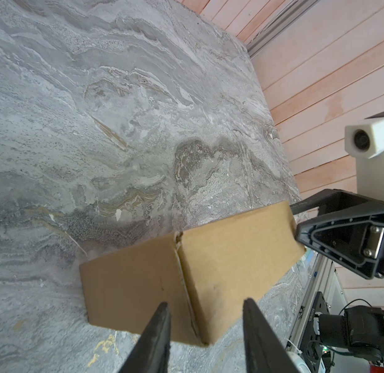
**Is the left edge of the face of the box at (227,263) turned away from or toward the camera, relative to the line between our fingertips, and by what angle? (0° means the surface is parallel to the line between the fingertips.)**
toward by 48°

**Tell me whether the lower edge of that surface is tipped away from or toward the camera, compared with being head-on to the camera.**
toward

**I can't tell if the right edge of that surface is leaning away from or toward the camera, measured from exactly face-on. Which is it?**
away

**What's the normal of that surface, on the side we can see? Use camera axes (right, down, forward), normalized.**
(0.69, -0.34, -0.63)

